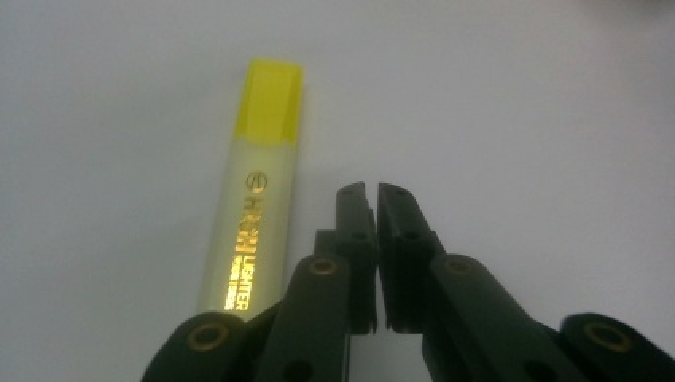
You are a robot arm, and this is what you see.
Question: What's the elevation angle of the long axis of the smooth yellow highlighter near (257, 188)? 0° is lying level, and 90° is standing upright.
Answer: 4 deg

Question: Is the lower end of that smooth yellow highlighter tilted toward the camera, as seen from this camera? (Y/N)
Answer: Y

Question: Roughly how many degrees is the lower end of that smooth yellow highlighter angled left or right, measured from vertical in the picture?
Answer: 6 deg left

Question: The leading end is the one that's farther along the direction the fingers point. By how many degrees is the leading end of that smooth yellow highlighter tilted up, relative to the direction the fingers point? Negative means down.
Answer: 53

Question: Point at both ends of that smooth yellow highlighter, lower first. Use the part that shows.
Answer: (243, 319) and (272, 59)

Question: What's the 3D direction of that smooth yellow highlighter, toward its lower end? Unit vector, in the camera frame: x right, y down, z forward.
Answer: [-0.03, 0.94, -0.33]

